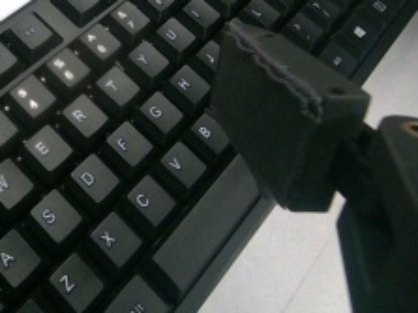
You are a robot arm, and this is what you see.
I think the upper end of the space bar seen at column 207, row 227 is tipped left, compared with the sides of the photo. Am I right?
No.
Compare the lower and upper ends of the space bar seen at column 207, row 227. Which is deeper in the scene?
Upper.
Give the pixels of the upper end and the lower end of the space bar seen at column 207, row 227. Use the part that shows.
column 253, row 166 and column 160, row 289
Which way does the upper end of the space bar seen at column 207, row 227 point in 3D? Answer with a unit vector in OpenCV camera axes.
x=0.54, y=-0.67, z=0.51
